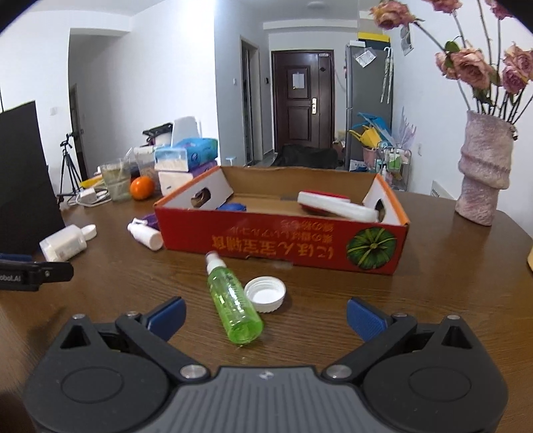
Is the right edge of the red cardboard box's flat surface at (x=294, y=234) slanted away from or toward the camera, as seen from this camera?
toward

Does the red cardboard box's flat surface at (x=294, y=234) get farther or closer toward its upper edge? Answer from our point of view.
closer

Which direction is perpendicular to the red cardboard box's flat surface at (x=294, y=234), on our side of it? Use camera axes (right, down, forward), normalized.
[-0.25, 0.45, -0.86]

